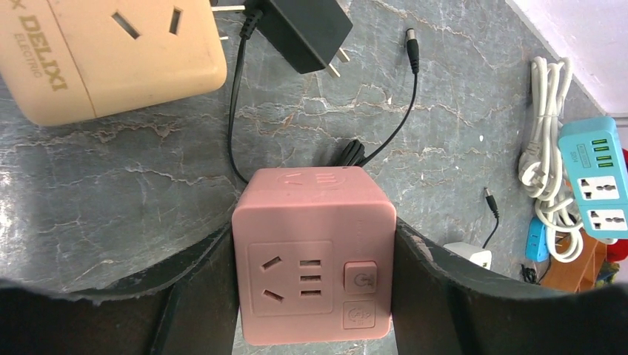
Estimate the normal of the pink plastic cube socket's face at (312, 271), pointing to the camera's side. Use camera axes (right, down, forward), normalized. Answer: (0.05, 0.22, -0.97)
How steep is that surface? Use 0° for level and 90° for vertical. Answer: 35 deg.
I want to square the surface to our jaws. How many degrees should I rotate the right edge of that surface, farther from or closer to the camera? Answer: Turn it 4 deg closer to the camera.
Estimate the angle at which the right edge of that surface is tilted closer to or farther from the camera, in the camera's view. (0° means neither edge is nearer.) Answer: 3 deg farther from the camera.
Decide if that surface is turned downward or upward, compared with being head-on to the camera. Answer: Downward.
